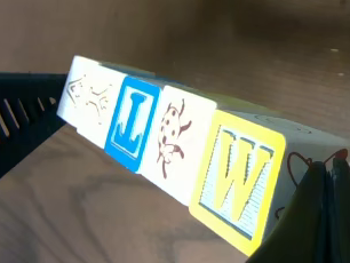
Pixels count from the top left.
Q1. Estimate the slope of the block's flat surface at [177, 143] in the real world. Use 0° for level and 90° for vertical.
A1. 11 degrees

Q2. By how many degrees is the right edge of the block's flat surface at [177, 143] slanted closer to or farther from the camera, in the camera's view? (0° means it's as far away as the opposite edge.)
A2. closer to the camera by 55 degrees

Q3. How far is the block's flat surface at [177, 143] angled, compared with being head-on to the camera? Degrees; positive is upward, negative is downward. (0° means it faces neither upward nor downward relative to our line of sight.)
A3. 5

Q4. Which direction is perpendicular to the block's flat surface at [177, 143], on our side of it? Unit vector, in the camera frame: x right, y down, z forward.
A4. x=-0.82, y=-0.07, z=-0.56

